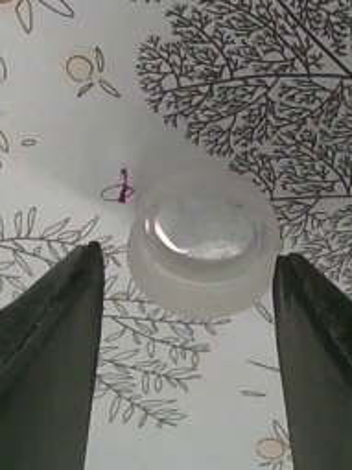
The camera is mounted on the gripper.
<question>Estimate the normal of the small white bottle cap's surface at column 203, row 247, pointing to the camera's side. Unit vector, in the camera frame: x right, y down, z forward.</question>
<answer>(-0.06, 0.47, -0.88)</answer>
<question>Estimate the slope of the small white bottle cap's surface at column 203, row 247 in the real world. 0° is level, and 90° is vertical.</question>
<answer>4 degrees</answer>
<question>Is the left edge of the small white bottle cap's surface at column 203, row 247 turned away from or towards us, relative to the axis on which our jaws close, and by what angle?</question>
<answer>away by 2 degrees</answer>
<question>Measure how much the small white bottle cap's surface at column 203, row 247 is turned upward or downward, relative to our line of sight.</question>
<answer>down by 29 degrees</answer>
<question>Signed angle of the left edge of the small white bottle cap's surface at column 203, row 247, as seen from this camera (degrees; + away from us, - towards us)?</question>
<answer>2</answer>
